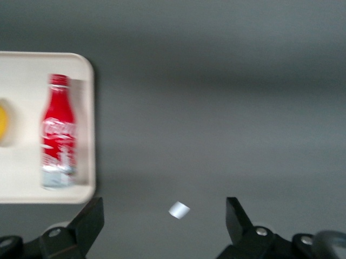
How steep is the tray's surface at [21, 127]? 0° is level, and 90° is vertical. 0 degrees
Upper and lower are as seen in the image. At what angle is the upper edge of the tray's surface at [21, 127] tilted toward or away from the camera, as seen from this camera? 4 degrees toward
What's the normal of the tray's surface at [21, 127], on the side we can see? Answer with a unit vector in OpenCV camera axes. (0.04, 0.06, -1.00)
